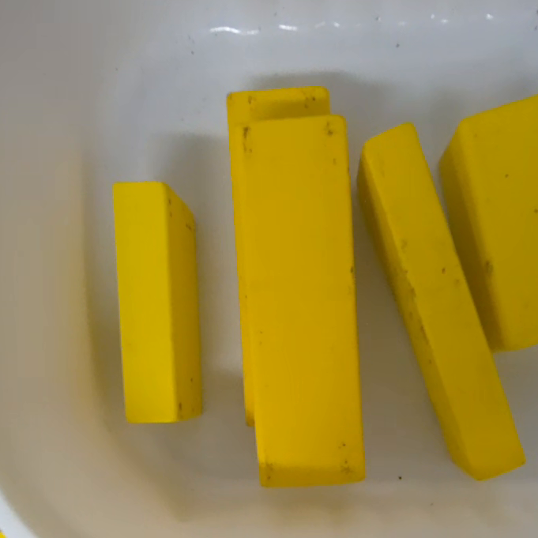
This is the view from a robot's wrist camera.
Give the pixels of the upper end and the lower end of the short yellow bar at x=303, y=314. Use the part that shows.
x=293, y=117 and x=313, y=485

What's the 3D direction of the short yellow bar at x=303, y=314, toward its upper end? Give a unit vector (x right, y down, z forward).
(-0.05, -0.98, 0.20)

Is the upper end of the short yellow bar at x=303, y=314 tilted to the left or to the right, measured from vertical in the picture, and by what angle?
To the left by 3 degrees

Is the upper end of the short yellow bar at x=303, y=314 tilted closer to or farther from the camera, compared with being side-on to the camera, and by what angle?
Farther from the camera by 8 degrees

